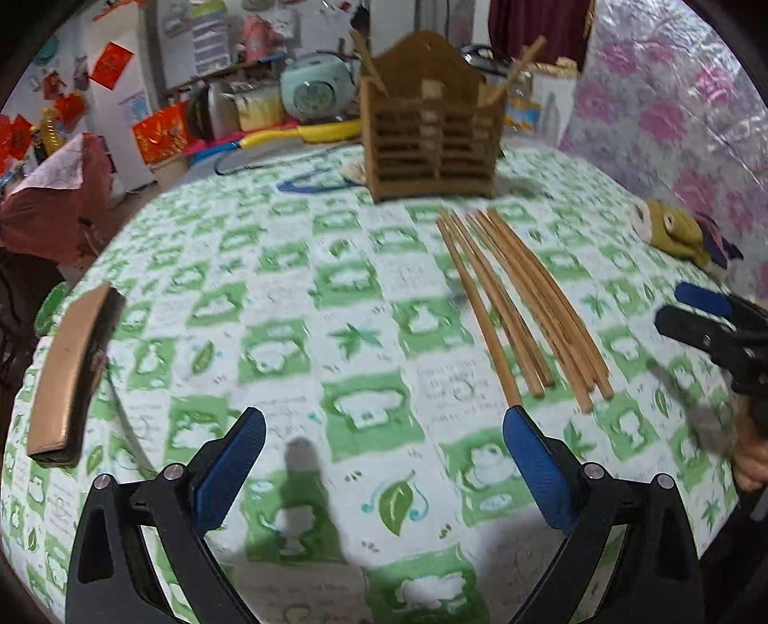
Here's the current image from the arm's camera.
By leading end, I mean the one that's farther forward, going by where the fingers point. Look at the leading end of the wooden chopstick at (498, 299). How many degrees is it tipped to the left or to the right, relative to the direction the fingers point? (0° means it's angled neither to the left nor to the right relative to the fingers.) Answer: to the left by 6°
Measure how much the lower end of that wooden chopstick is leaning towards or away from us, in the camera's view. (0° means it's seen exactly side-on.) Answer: towards us by 47°
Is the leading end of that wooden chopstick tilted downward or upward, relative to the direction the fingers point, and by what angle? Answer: upward by 32°
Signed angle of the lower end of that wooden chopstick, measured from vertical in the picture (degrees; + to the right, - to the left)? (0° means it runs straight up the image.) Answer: 27
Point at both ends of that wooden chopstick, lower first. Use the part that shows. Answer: (541, 396) and (446, 207)
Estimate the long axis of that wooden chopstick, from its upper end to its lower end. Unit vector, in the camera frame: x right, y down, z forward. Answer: [0.08, 0.70, -0.71]
